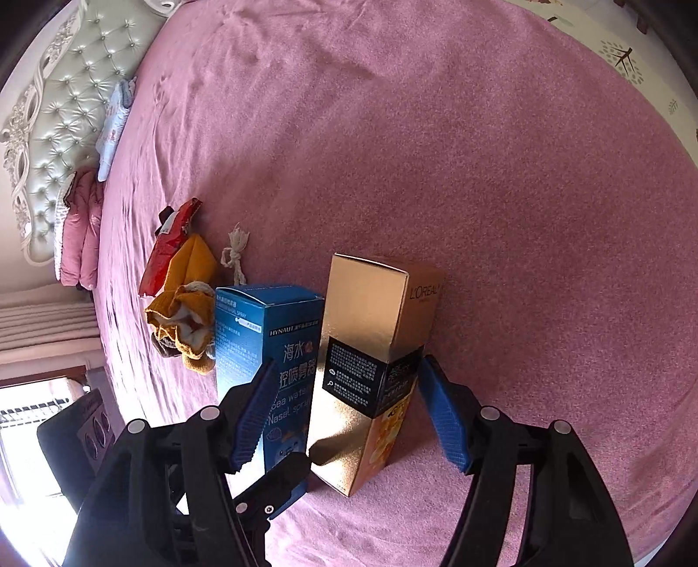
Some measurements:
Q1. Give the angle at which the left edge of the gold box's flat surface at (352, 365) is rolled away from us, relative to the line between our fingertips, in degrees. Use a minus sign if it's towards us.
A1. 32

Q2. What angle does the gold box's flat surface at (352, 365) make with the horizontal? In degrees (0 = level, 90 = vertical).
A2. 3 degrees

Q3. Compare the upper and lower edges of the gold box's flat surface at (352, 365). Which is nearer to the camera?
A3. the upper edge

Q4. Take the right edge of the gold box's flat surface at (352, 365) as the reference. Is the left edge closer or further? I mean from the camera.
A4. further

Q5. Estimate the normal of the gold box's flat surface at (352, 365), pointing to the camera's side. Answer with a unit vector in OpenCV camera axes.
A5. x=-0.52, y=0.07, z=-0.85

